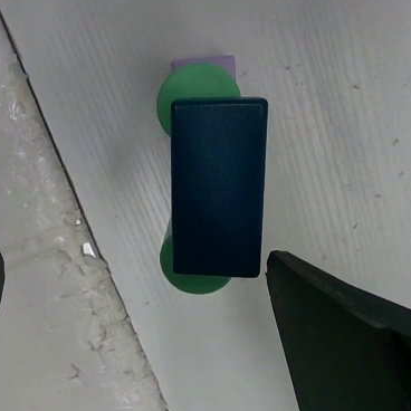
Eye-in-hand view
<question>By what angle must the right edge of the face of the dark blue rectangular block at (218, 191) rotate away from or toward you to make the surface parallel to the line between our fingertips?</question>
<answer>turn it away from me by 8°</answer>
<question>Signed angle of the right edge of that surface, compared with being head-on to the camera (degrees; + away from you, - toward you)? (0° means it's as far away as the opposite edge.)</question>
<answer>2</answer>
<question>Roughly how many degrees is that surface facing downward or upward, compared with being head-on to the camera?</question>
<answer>downward by 12°</answer>
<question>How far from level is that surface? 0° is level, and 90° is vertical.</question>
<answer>2°</answer>
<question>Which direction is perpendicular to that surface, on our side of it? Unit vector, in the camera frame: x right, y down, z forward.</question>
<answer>x=0.00, y=0.25, z=-0.97</answer>
